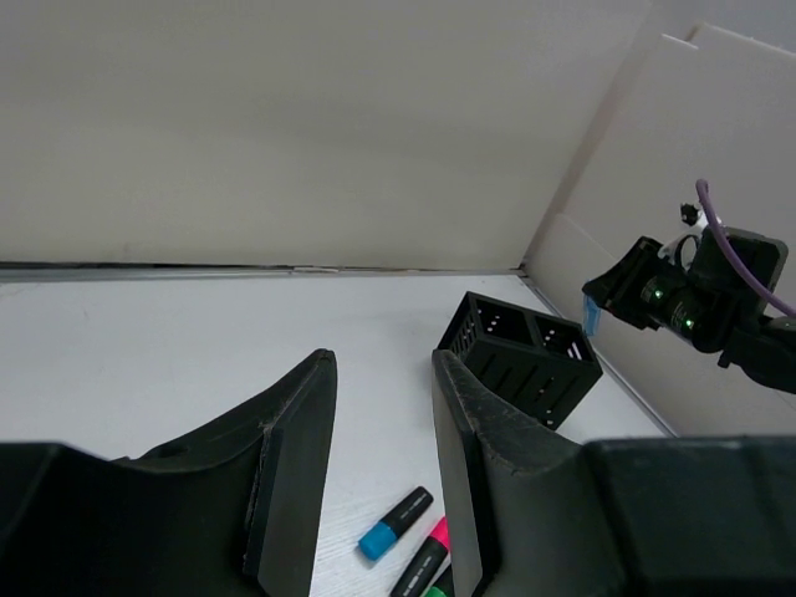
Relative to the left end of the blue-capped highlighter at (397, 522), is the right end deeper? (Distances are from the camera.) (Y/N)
Y
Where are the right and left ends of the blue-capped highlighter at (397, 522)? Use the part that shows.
(428, 492) and (364, 554)
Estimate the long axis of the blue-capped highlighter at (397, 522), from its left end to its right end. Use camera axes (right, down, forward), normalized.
[0.61, -0.26, 0.75]
